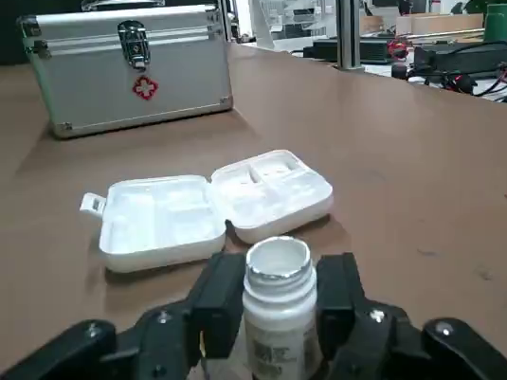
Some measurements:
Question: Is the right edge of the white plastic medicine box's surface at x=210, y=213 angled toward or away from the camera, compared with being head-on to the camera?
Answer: Toward.

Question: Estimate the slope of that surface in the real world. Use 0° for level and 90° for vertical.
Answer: 1 degree.

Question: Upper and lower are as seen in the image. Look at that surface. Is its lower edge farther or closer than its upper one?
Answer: Closer.

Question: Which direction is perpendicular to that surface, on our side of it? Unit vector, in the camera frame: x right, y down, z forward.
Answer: [-0.14, -0.89, -0.44]

